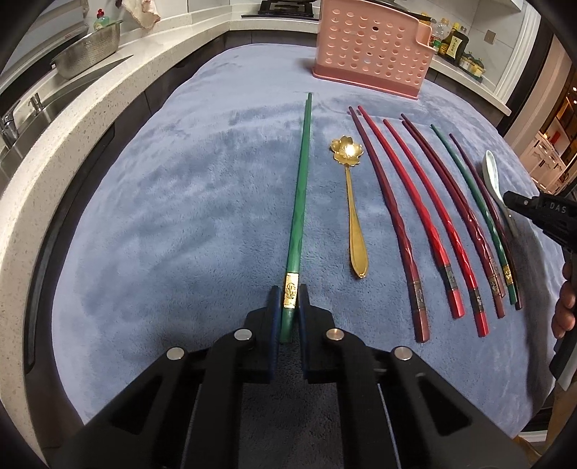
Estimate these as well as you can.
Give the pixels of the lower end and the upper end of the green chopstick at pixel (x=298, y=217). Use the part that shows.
(x=285, y=342) and (x=309, y=92)
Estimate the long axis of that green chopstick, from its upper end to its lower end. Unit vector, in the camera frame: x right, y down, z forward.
x=-0.10, y=0.87, z=-0.48
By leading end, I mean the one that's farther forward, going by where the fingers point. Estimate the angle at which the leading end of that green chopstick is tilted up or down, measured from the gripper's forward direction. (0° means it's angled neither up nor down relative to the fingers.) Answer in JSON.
{"direction": "up", "degrees": 46}
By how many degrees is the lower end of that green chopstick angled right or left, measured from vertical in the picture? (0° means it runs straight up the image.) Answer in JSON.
{"direction": "left", "degrees": 6}
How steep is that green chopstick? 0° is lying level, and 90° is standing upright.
1 degree
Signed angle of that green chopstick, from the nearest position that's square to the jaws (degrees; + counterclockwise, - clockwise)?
-8
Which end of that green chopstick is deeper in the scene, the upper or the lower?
the upper end
